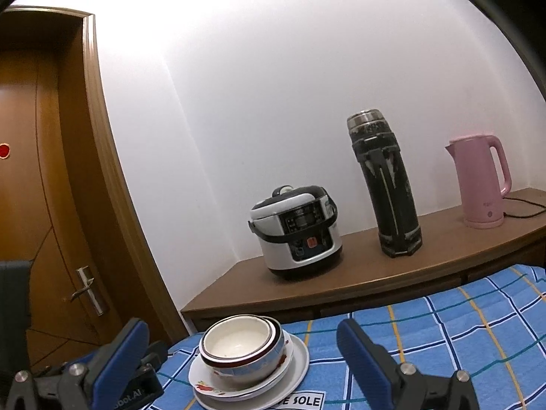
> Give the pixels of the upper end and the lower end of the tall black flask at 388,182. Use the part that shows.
360,111 and 404,256
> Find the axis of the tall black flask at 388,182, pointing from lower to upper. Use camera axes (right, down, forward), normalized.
(-0.33, -0.94, 0.00)
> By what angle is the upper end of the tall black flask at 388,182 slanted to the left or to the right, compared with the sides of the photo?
left by 17 deg
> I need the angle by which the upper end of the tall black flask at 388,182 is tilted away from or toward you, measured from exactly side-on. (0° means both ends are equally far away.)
toward by 3 deg
